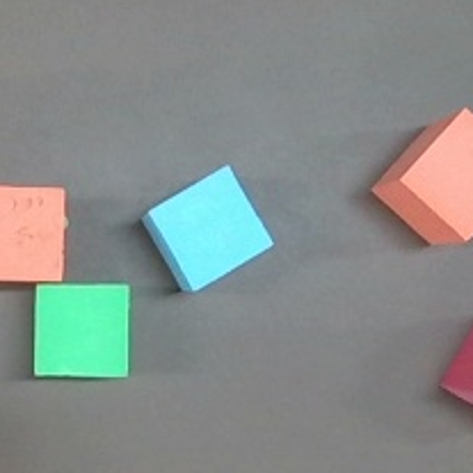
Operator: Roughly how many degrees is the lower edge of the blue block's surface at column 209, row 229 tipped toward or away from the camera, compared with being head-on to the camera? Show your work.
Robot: Normal (right, down, forward): [0.12, -0.06, -0.99]
Result: 4° toward
